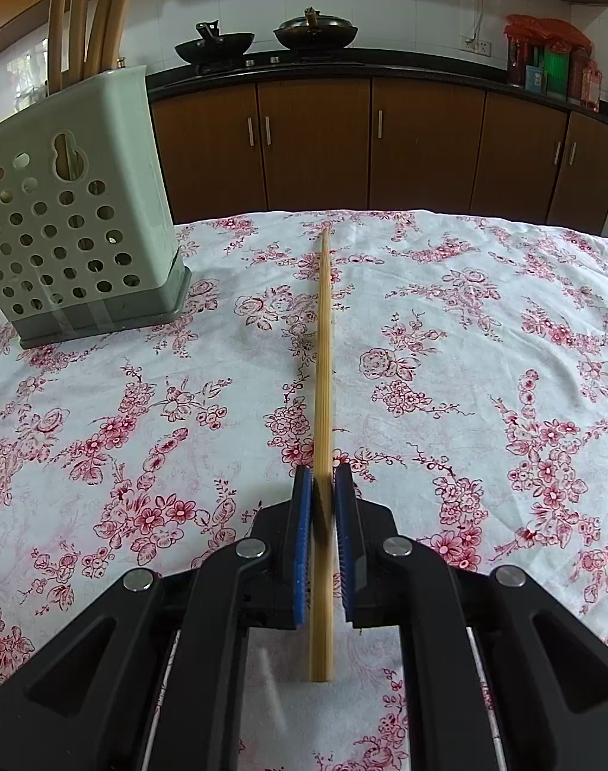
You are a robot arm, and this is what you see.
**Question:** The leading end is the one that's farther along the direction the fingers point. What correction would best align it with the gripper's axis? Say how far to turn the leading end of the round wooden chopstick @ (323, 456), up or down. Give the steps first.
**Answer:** Ends: upper (325, 226); lower (322, 681)
Axis, lower to upper (right, down, forward): [0.04, -0.75, 0.66]
Fingers: [0.05, -0.26, 0.97]
Result: Turn it 34° down

